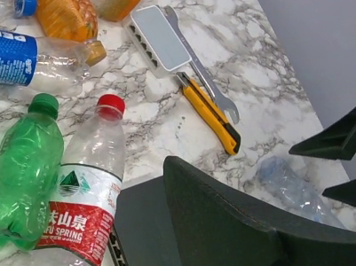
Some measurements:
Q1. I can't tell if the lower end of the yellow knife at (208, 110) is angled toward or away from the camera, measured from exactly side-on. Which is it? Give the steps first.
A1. Ends: lower (240, 150); upper (177, 72)
Axis, upper to lower (right, down, forward): (0.60, 0.79, 0.15)
Result: Away from the camera

